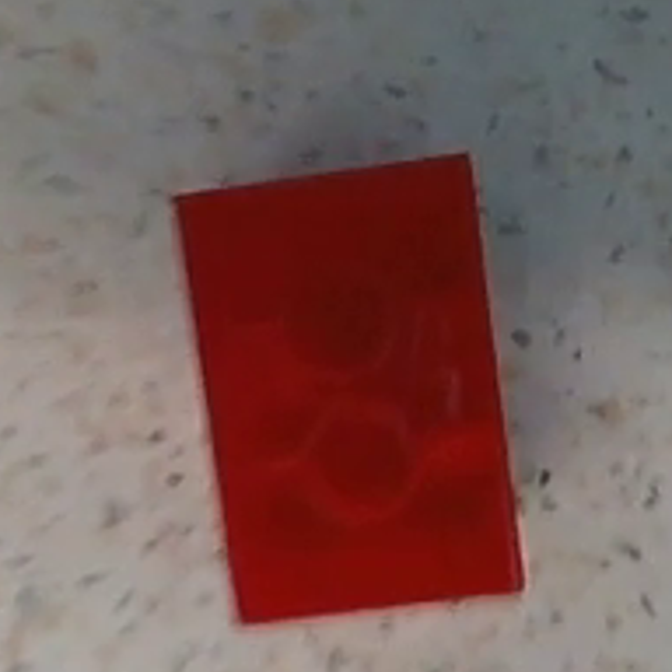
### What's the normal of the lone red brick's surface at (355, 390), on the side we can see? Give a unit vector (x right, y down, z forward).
x=0.01, y=0.13, z=-0.99

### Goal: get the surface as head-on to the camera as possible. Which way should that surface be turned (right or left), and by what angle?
turn it left by 1 deg

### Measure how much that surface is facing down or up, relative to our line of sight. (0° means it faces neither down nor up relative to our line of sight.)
down by 9 deg

